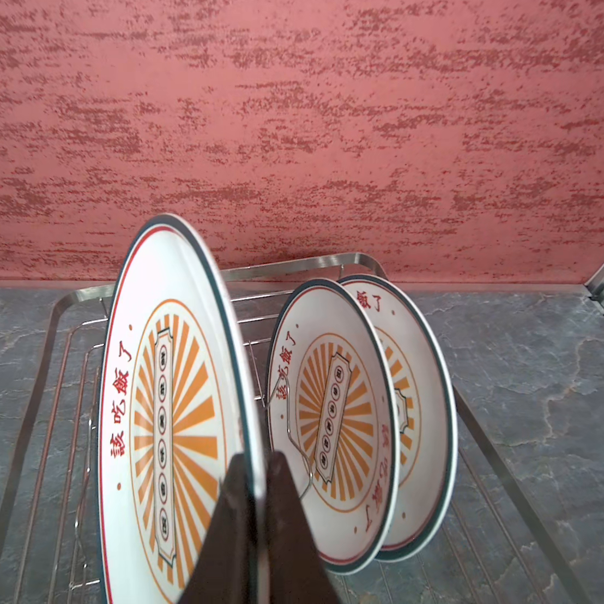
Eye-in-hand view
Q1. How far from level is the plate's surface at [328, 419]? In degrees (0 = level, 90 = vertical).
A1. 73°

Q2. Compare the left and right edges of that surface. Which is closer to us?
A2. right

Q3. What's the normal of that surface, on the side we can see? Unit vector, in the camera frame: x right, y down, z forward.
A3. [-0.89, -0.06, -0.46]

